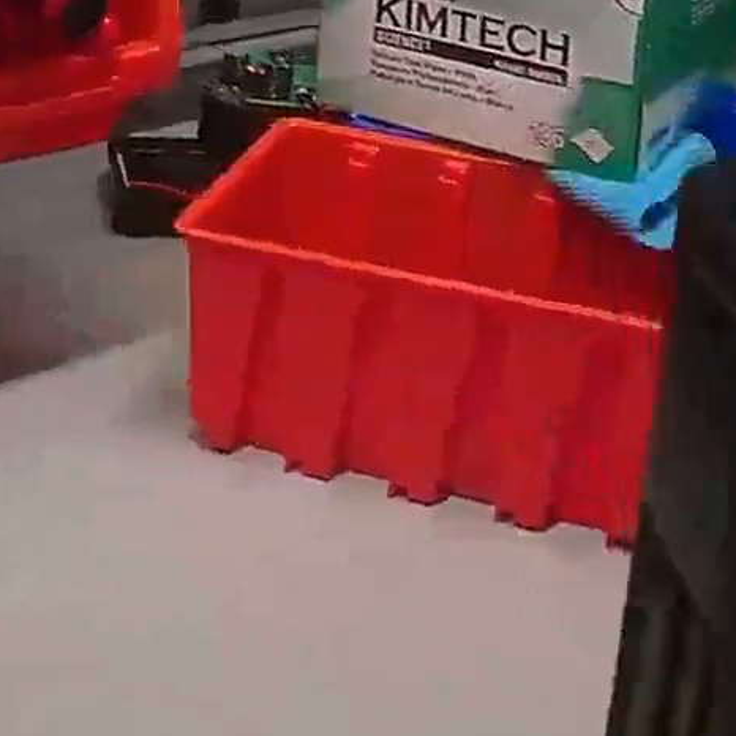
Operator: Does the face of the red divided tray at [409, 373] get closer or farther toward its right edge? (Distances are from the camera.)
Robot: closer
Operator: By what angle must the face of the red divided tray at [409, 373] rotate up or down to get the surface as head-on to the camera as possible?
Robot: turn it up by 39 degrees
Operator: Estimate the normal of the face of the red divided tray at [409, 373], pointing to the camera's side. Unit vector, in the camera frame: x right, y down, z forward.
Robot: (-0.25, 0.61, -0.75)
